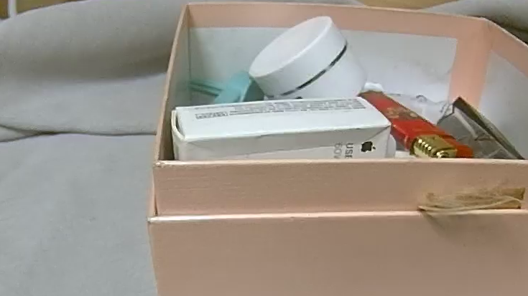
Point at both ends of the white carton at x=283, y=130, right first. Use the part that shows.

x=395, y=127 and x=171, y=137

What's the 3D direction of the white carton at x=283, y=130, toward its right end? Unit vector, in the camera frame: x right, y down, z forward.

[0.99, -0.05, 0.12]

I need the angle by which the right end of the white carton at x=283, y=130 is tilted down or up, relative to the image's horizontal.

2 degrees up

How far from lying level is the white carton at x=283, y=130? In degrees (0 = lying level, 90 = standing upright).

1 degree

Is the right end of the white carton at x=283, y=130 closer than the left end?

no

